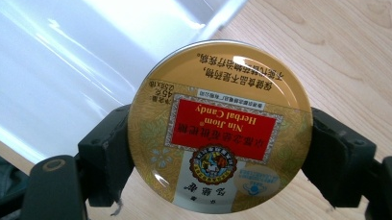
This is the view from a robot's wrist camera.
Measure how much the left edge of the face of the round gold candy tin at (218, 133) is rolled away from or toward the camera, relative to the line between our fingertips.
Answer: 0°
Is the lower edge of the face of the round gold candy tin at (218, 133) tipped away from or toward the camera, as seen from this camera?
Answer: away
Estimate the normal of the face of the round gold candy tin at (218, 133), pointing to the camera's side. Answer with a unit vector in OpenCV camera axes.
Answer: (-0.01, 0.32, -0.95)
